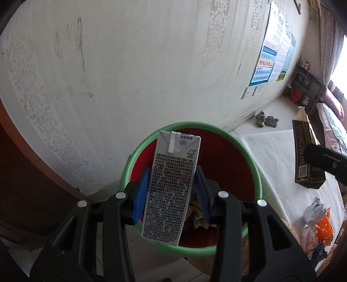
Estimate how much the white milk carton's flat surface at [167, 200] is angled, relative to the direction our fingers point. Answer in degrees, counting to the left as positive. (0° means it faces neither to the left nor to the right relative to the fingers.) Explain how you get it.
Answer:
Normal (right, down, forward): (-0.08, -0.19, -0.98)
Fingers: (-0.02, -0.29, 0.96)
Result: 6
